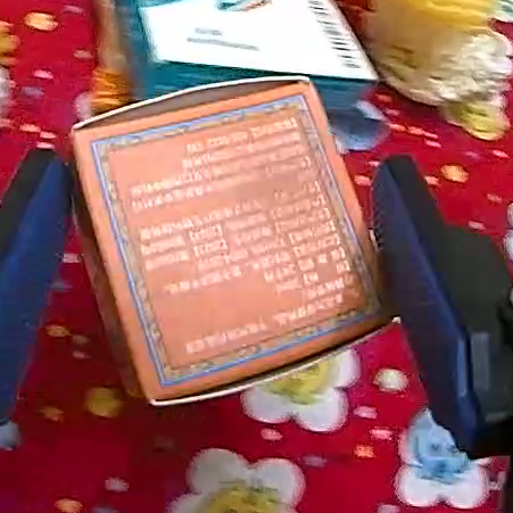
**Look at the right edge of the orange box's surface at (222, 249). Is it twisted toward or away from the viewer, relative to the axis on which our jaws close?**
away

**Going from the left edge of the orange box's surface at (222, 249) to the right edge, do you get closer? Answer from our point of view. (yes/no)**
no

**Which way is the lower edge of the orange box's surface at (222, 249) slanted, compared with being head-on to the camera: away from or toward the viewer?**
toward

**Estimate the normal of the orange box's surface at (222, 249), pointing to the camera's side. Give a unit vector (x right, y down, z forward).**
(0.23, -0.21, -0.95)

